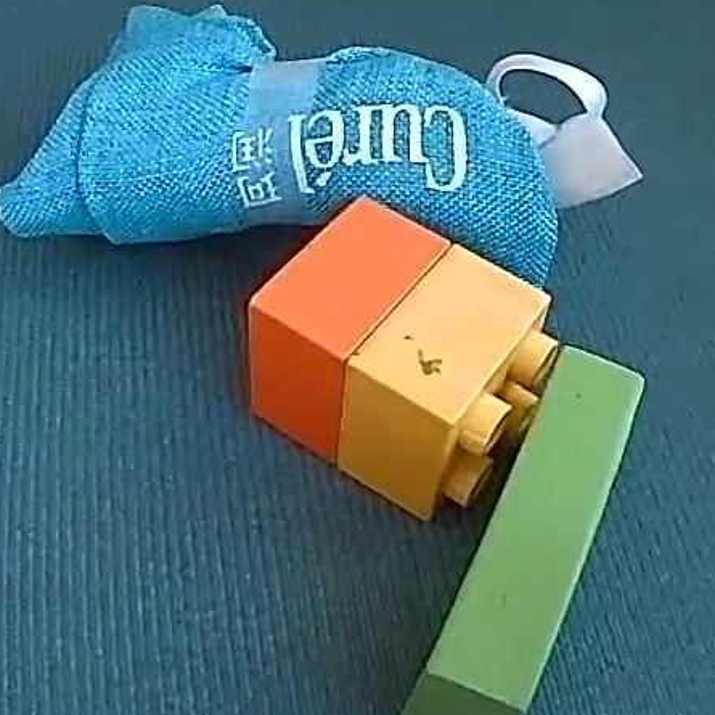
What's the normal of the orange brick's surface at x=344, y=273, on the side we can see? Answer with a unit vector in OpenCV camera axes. [0.05, -0.60, -0.80]
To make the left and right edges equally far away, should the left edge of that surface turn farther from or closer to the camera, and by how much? Turn it farther from the camera by 3 degrees
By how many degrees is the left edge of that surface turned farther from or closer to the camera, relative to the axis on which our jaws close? Closer by 3 degrees
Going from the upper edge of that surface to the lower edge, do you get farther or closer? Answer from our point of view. Closer
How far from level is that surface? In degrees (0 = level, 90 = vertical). 1 degree
